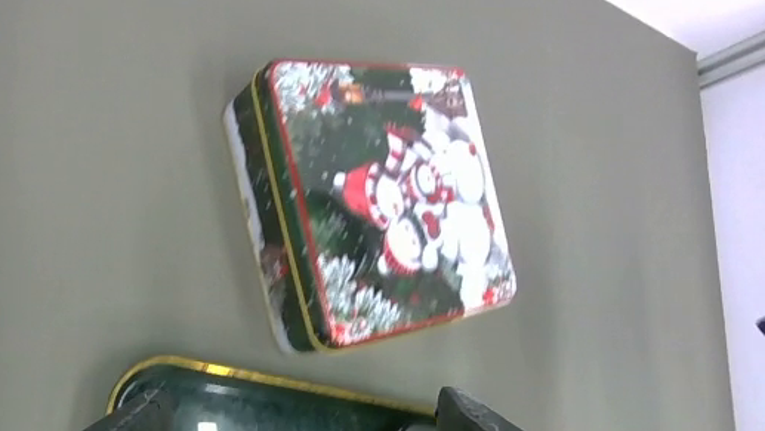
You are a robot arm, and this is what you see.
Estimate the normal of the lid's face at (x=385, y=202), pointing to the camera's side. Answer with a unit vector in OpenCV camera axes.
(0.62, -0.27, -0.74)
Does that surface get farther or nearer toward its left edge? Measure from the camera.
Nearer
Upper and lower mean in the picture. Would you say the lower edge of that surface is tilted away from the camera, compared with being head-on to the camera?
No
